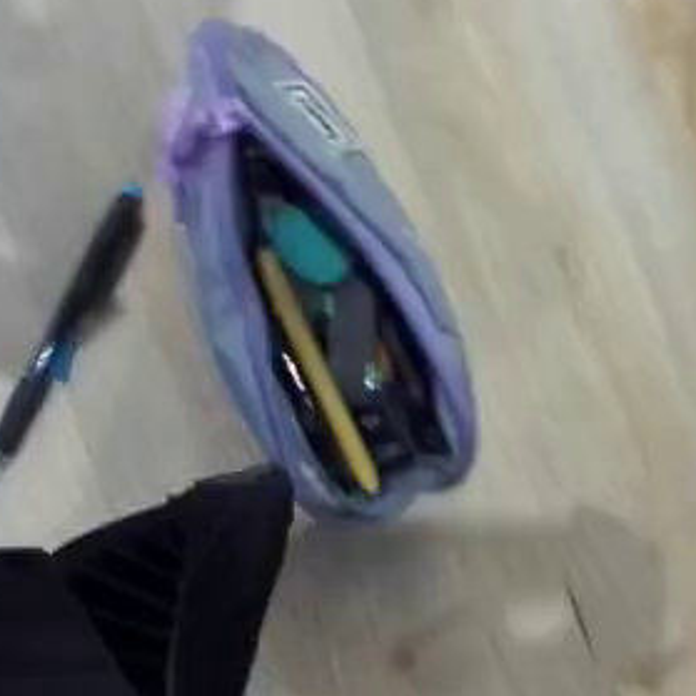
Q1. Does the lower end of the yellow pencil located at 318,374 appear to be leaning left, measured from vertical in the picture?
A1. No.

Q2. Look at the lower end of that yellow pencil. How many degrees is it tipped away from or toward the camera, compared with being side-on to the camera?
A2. 1° toward the camera.

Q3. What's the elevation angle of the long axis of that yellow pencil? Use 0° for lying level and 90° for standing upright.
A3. 7°.

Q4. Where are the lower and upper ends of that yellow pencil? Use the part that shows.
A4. 374,494 and 259,251

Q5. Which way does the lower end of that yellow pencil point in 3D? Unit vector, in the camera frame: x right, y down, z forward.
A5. [0.42, 0.91, -0.02]

